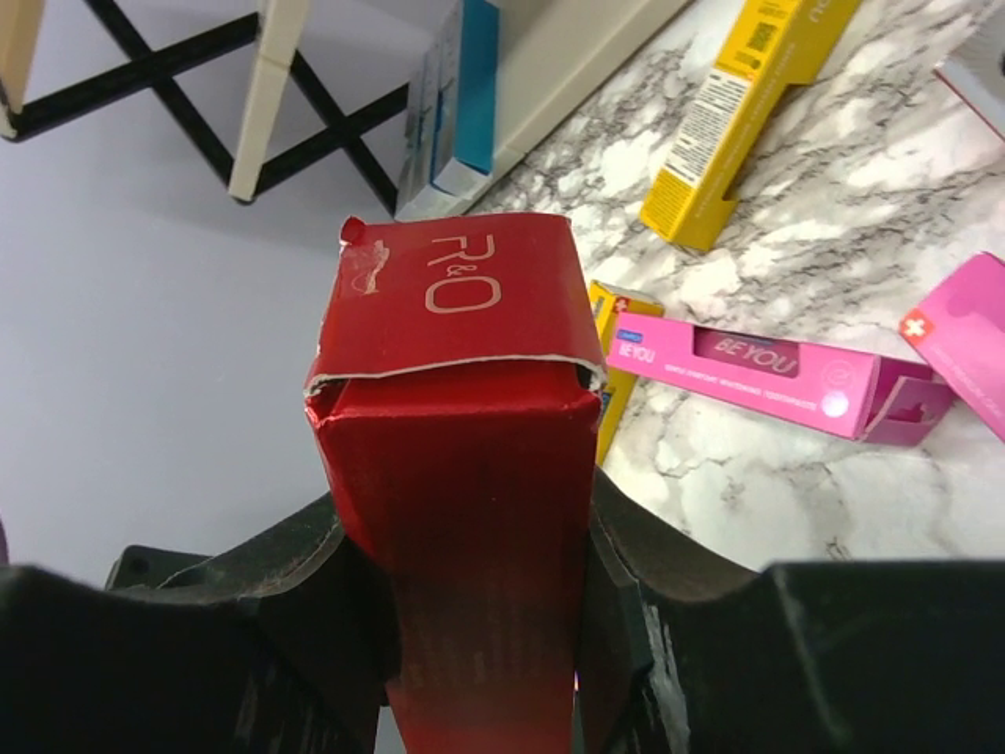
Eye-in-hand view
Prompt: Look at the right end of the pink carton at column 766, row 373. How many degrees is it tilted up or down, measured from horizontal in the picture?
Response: 14° down

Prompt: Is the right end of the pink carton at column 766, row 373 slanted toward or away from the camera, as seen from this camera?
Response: toward the camera

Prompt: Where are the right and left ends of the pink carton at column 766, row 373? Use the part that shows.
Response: column 947, row 418 and column 613, row 337

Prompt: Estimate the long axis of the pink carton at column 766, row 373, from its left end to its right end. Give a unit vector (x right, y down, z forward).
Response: (0.44, 0.20, -0.88)

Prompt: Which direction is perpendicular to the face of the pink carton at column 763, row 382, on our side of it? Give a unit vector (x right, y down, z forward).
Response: (-0.88, -0.13, -0.46)

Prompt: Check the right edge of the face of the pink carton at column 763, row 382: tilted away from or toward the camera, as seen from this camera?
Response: toward the camera

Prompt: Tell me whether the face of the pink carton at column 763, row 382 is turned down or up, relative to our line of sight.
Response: up

